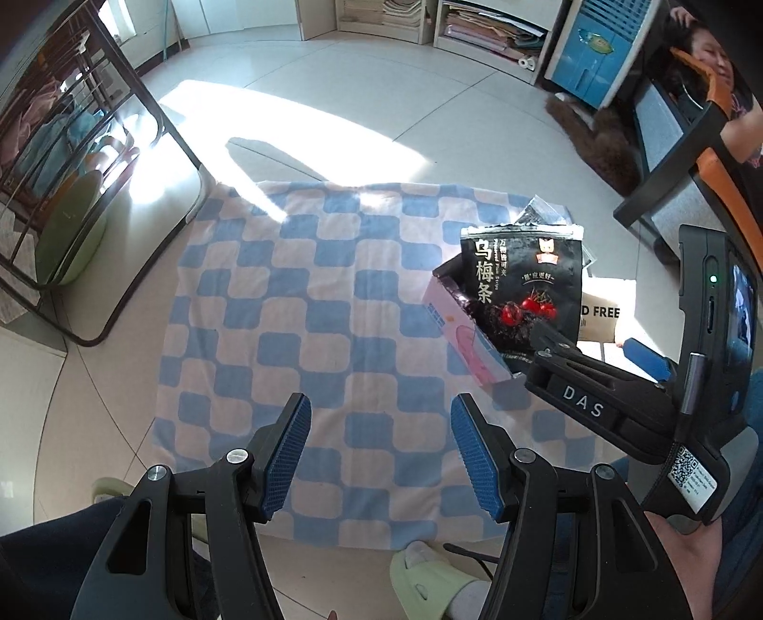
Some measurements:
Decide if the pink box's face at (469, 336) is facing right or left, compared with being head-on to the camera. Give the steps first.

Normal (right, down, forward): (-0.85, 0.48, -0.20)
Result: left

